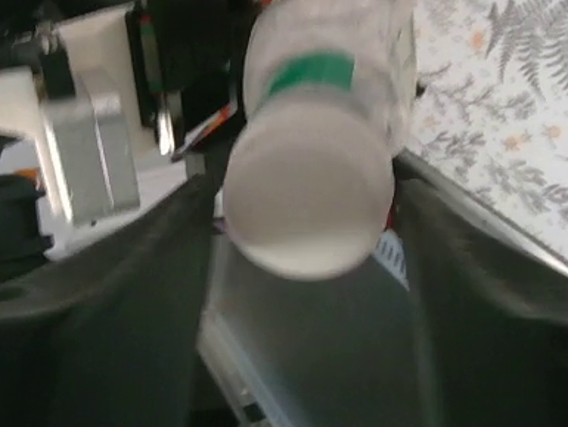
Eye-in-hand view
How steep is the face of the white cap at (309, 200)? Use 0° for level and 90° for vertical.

49°

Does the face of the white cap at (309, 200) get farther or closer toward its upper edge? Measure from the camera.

Closer

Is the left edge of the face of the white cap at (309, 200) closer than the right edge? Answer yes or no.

No

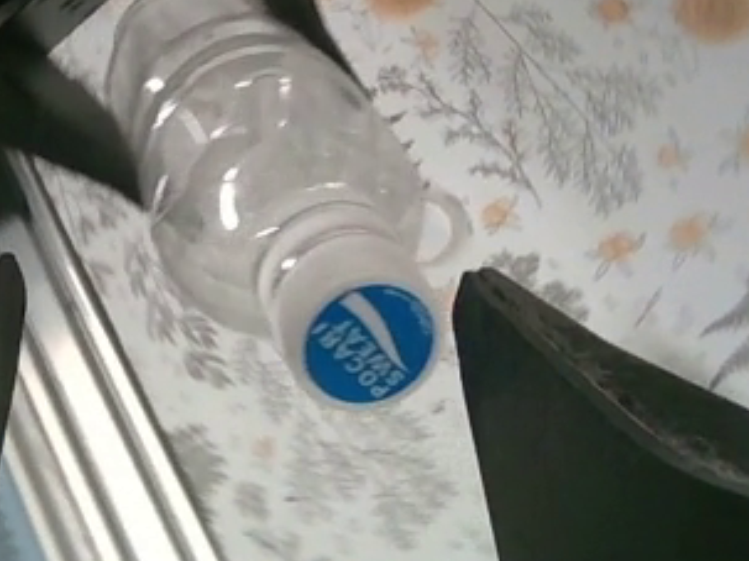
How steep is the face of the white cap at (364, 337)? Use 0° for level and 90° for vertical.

47°

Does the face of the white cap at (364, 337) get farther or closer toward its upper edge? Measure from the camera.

Closer

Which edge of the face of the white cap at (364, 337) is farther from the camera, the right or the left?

The right edge

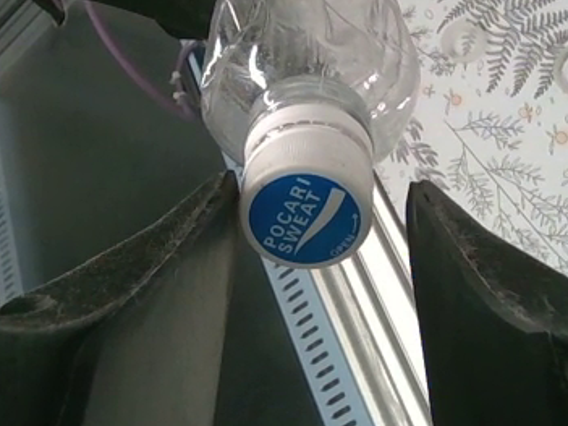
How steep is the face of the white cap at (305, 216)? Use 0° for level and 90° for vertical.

53°

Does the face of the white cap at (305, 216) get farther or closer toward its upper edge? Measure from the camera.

Closer

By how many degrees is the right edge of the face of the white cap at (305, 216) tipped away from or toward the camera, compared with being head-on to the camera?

5° toward the camera

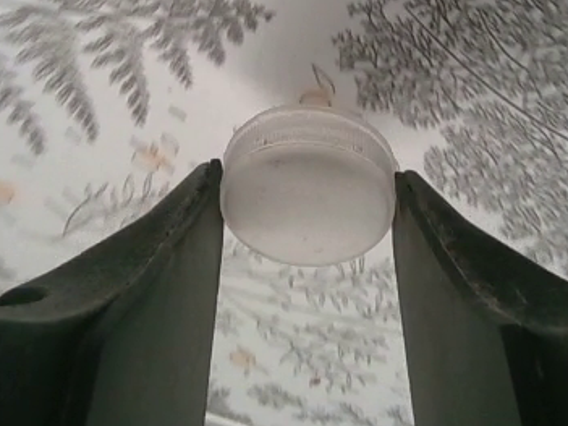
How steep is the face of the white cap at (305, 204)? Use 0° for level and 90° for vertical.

9°

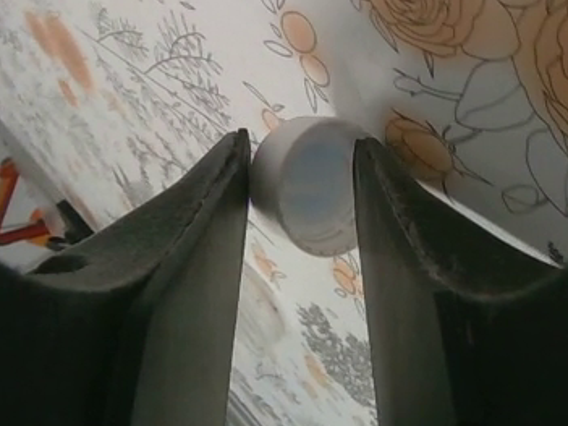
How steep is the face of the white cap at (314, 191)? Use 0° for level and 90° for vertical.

82°

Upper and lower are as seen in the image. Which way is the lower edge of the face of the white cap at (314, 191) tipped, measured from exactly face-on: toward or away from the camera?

Away from the camera

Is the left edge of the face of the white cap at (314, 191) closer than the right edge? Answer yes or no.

Yes

